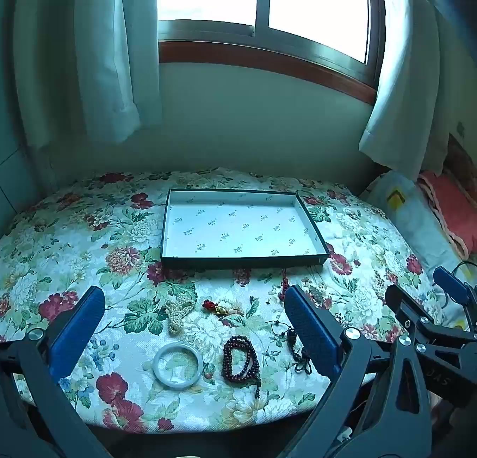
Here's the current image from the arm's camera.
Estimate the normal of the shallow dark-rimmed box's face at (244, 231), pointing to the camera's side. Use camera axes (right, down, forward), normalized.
x=0.16, y=-0.72, z=-0.68

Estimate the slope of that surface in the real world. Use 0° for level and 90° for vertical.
1 deg

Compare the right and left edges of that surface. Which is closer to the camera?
the left edge

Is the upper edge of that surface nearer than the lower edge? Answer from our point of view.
no

